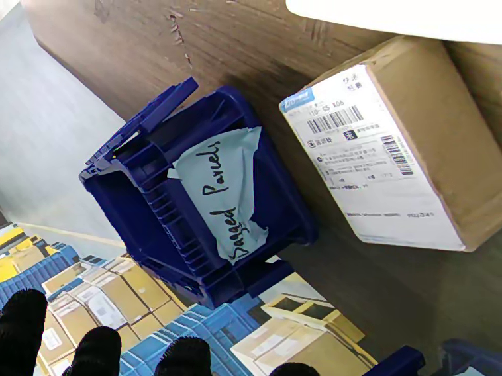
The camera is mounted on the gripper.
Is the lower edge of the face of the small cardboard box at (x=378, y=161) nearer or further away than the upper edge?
Further away
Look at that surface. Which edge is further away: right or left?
Left
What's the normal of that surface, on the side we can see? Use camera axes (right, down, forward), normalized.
(-0.71, 0.52, -0.48)
